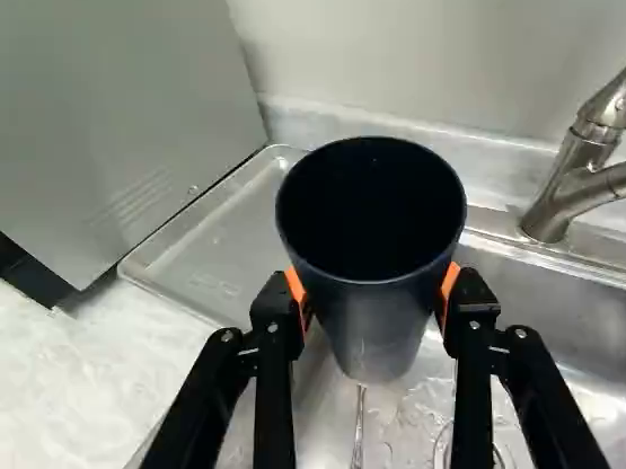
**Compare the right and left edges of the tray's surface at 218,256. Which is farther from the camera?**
Left.

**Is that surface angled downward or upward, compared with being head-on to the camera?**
Up.

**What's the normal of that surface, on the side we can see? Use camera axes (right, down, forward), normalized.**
(-0.13, -0.67, -0.73)

